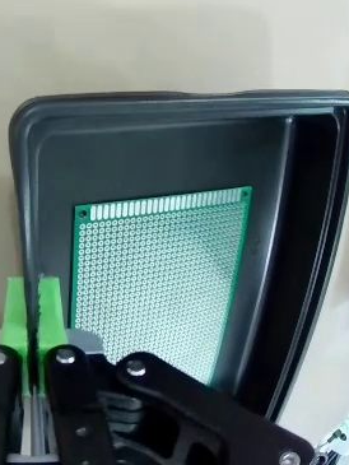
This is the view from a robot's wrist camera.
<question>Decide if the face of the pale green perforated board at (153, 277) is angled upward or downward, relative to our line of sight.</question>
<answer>down</answer>
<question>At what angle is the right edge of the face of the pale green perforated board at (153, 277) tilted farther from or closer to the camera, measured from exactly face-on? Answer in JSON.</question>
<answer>{"direction": "farther", "degrees": 28}</answer>
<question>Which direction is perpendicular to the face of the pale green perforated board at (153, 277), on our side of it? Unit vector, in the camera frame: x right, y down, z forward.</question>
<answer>x=0.45, y=0.41, z=-0.79</answer>
